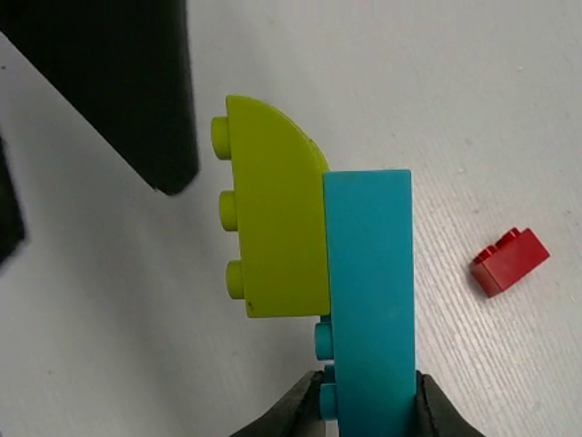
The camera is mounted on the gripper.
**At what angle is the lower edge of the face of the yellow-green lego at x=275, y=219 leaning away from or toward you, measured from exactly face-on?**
Away by 3 deg

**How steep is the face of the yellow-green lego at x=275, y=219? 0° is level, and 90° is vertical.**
17 deg

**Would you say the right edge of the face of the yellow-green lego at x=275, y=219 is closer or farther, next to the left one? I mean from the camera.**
Closer

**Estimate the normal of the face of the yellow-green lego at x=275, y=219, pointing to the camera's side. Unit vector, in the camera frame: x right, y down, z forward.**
(-0.12, 0.04, -0.99)

